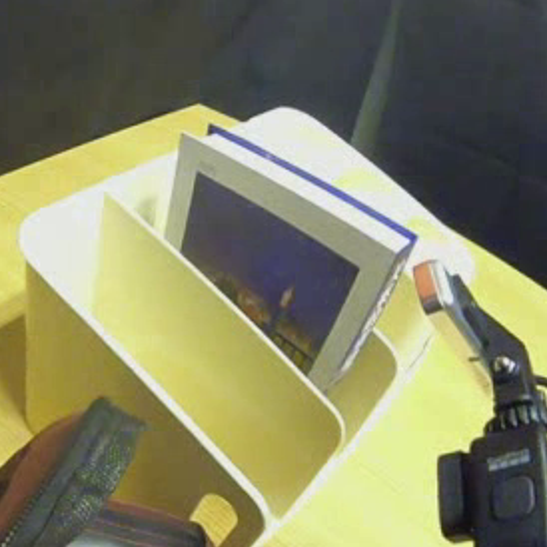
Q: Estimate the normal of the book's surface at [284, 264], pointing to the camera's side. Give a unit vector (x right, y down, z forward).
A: [-0.55, 0.37, -0.75]
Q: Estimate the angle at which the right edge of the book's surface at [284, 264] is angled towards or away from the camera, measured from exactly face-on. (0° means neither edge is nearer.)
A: 35° towards
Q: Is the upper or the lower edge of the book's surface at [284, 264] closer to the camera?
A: upper
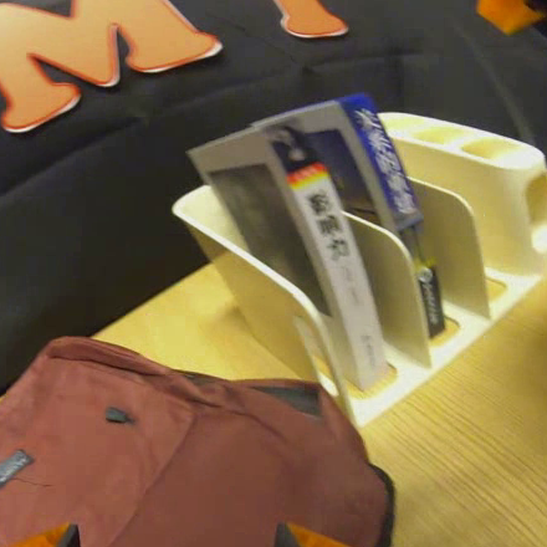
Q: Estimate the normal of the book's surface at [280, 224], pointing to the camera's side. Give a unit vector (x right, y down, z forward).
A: [-0.84, 0.46, -0.30]
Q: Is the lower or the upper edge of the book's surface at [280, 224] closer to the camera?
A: upper
